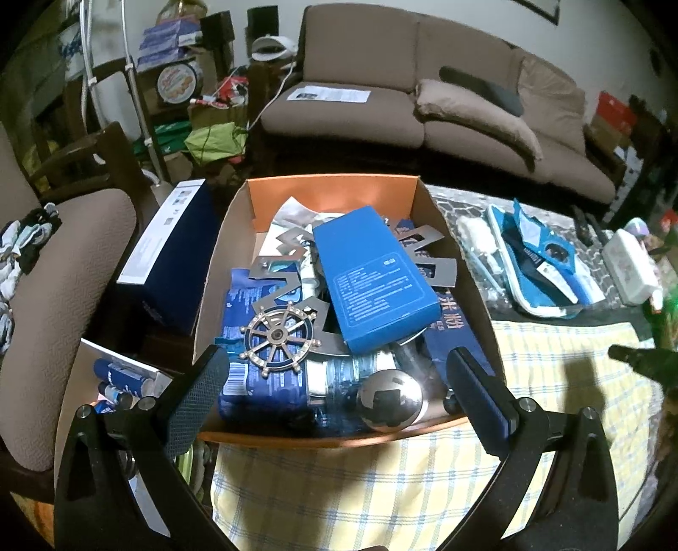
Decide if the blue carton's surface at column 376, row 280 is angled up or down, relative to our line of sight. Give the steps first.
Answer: Normal (right, down, forward): x=-0.27, y=-0.68, z=-0.68
Result: up
